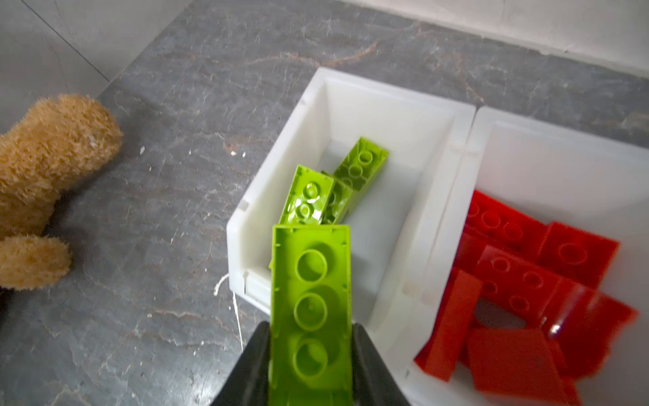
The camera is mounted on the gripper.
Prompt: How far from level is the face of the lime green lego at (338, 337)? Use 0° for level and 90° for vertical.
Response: 9 degrees.

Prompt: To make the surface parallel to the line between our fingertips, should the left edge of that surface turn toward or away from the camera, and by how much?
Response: Turn it 1 degree toward the camera.

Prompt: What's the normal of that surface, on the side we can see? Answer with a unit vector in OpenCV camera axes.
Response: x=0.04, y=-0.29, z=-0.96

